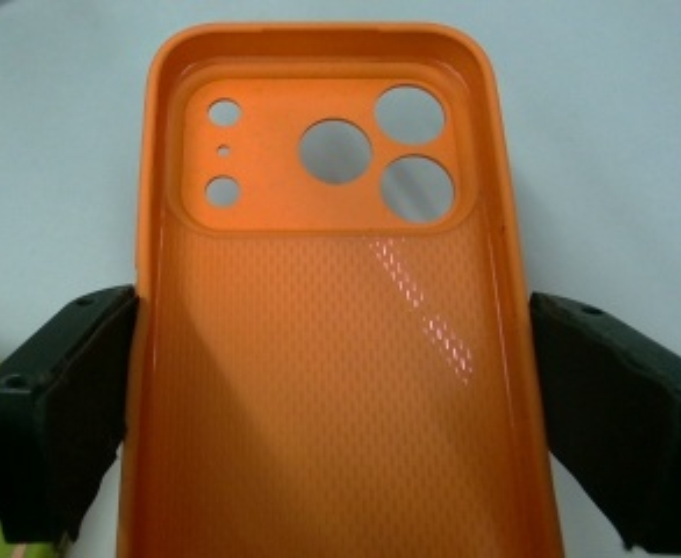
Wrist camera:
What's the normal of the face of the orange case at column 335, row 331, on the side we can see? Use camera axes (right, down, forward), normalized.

x=0.13, y=-0.27, z=-0.95

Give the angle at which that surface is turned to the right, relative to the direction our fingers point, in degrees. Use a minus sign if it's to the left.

0

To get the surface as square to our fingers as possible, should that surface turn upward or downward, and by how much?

Turn it 34° downward.

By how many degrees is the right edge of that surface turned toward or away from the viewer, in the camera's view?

7° away from the viewer.

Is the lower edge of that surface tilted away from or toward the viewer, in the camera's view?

Toward the viewer.

